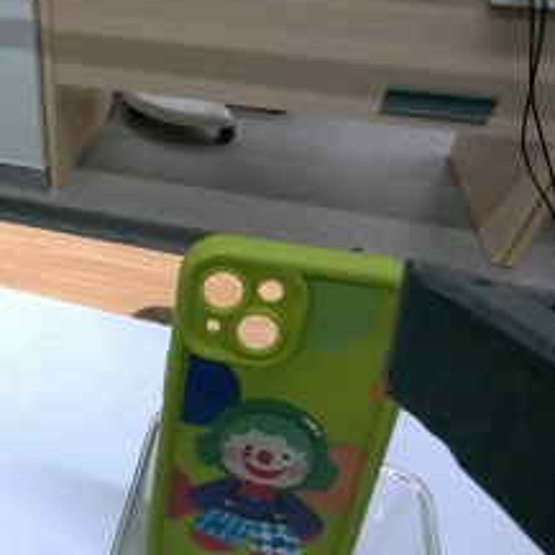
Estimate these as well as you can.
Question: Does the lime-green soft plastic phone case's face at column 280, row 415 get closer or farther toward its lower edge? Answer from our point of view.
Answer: farther

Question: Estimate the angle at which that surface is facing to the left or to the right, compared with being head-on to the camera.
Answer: 0°

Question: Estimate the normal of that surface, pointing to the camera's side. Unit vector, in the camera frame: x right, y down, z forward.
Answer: x=0.01, y=0.41, z=-0.91

